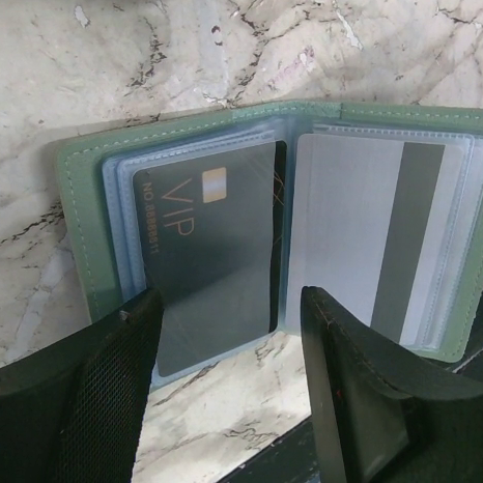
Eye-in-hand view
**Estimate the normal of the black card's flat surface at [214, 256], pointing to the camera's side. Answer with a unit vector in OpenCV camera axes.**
[0.52, 0.42, -0.75]

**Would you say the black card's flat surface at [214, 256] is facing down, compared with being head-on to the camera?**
Yes

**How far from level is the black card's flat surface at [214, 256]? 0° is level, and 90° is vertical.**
2°

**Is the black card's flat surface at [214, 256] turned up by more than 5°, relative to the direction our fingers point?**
Yes

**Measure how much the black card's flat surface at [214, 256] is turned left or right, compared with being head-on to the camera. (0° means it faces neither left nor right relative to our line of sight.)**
Right by 32°

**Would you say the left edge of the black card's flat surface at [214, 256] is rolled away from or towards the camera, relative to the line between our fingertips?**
Towards the camera

